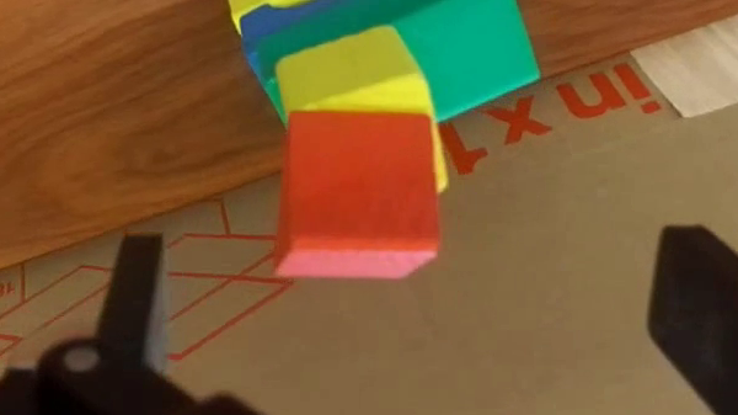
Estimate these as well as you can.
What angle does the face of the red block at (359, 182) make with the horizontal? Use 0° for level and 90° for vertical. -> 68 degrees.
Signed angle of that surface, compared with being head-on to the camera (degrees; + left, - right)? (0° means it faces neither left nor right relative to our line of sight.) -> 0
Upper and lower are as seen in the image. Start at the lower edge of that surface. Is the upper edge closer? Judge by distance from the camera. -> No.
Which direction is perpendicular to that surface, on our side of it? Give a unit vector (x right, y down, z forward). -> (0.01, -0.53, -0.85)
